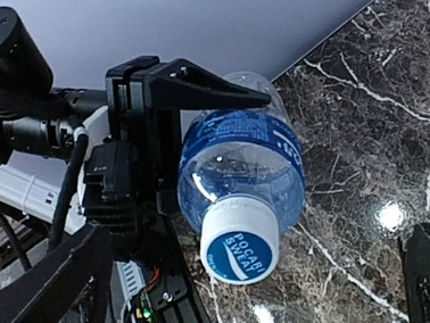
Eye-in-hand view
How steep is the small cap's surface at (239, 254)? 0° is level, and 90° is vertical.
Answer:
60°
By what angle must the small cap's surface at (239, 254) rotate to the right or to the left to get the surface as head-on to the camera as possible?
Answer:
turn it 5° to the right
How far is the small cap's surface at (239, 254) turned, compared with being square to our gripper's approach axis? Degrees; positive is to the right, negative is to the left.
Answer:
-1
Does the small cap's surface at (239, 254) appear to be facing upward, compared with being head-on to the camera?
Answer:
no
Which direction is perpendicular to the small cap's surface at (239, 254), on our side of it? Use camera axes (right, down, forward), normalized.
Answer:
[-0.13, 0.44, -0.89]
